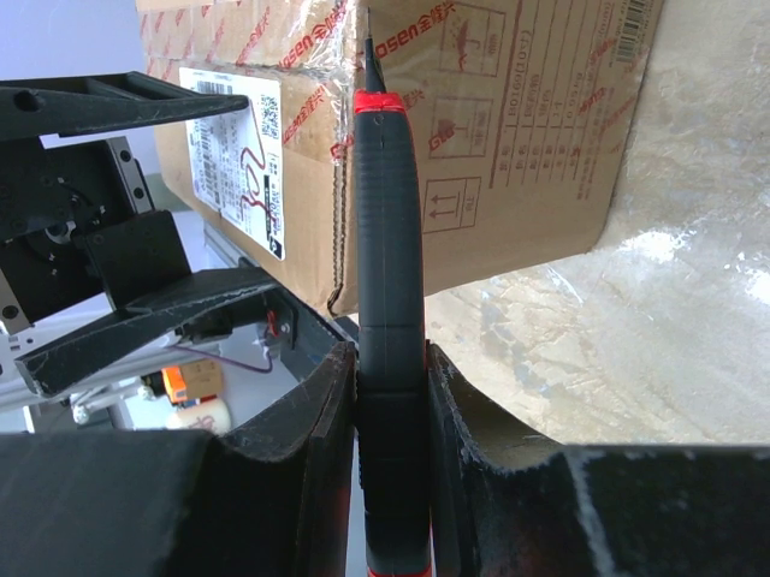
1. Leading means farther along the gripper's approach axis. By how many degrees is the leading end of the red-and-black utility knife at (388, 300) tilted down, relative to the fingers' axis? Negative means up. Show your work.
Ends: upper (377, 26); lower (398, 576)
Axis, lower to upper (right, down, forward): [-0.04, -0.99, 0.10]
Fingers: [0.01, -0.76, 0.65]
Result: -35
